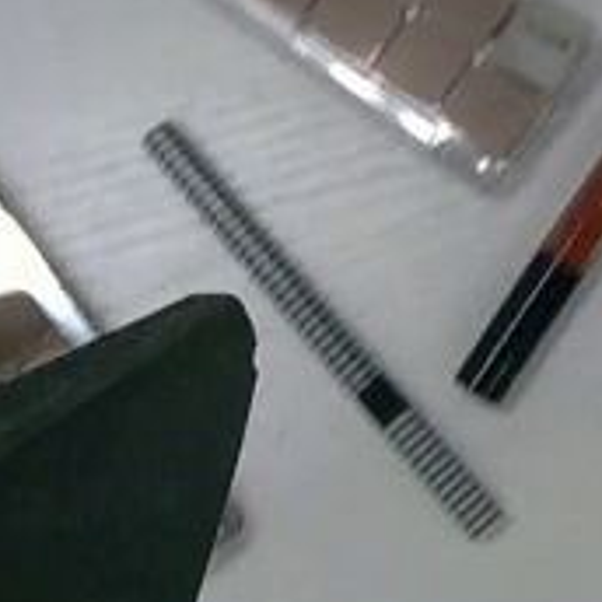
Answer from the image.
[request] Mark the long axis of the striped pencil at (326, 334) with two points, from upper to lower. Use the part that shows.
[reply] (152, 129) and (496, 533)
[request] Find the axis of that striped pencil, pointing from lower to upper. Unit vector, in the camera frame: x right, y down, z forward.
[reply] [-0.62, -0.75, 0.21]
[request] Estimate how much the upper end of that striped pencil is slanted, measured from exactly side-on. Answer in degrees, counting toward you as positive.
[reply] -11
